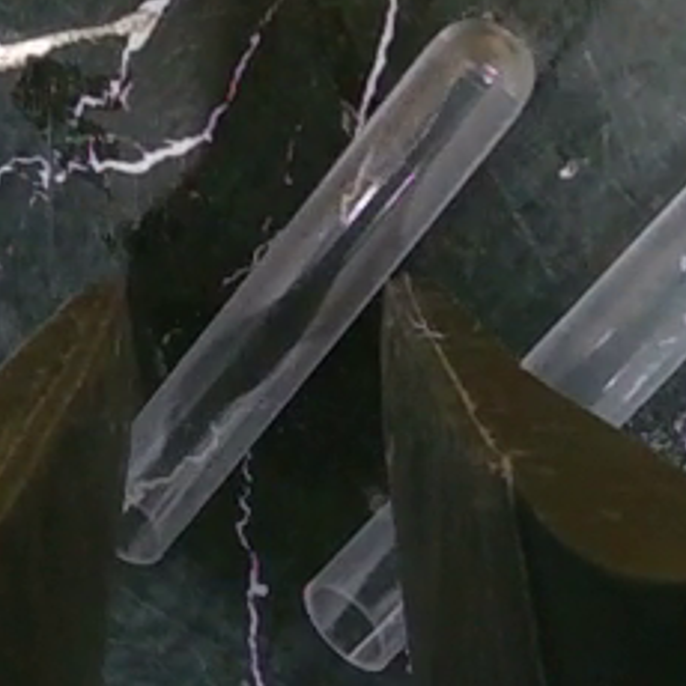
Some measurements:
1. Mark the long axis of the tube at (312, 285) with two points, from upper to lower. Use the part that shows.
(508, 31) and (109, 546)
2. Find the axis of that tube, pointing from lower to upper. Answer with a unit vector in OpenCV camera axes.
x=0.59, y=-0.74, z=-0.33
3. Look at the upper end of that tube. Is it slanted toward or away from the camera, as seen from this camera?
toward
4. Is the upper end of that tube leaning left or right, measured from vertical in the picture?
right
